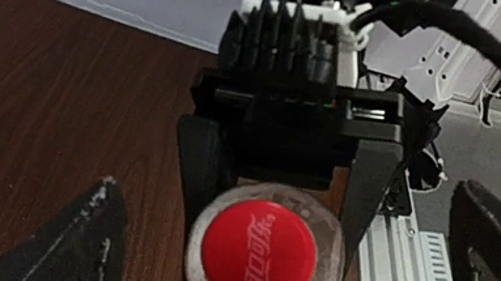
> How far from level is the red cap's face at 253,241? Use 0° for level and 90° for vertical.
39°
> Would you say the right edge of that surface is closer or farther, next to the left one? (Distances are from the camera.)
closer
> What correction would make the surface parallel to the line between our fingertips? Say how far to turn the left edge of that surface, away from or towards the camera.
turn it towards the camera by 8°
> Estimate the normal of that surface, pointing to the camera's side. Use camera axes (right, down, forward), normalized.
(-0.21, -0.21, -0.96)
